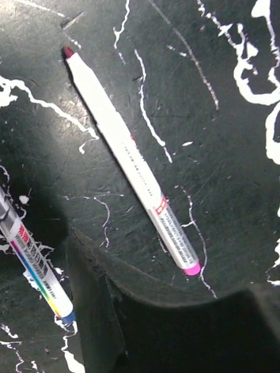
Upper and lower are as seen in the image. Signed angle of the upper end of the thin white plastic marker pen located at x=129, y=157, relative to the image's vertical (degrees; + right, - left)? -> -29
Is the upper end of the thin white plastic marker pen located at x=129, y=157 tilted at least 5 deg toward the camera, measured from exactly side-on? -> yes
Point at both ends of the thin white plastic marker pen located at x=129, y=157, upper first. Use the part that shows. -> x=67, y=46 and x=194, y=275
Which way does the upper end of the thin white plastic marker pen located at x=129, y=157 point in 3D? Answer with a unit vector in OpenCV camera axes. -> x=-0.40, y=-0.76, z=-0.51
